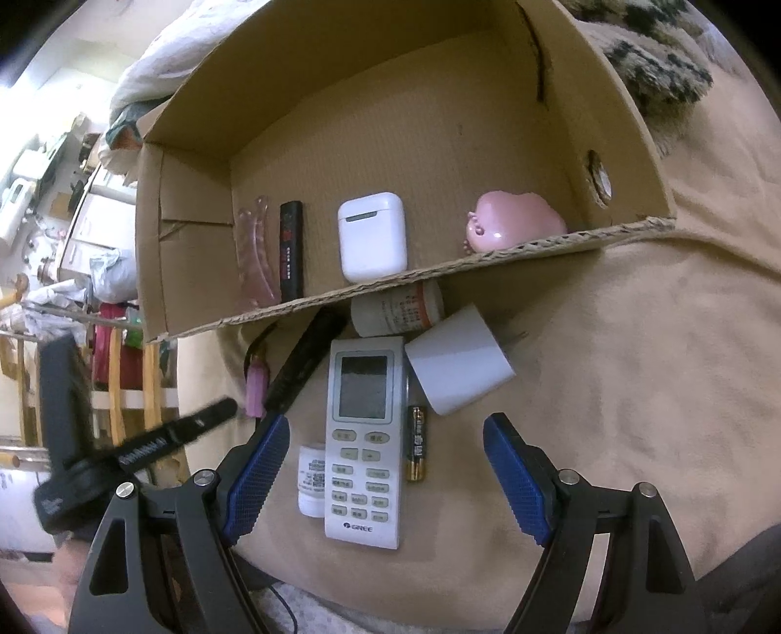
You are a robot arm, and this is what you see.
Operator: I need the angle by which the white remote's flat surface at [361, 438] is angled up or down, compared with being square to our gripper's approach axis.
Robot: 29° up.
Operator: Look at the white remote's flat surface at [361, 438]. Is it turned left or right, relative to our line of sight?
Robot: Left.
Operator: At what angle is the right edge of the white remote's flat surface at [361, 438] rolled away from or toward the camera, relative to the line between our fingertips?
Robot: 17° toward the camera.
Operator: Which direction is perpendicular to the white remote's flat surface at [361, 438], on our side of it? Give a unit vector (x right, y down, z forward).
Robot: [-0.28, -0.29, -0.91]
